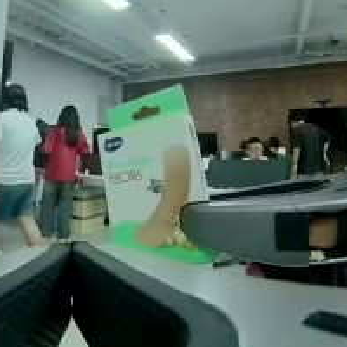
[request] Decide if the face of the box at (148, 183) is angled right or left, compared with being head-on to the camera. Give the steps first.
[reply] Normal (right, down, forward): [-0.21, -0.01, -0.98]
Result: Left.
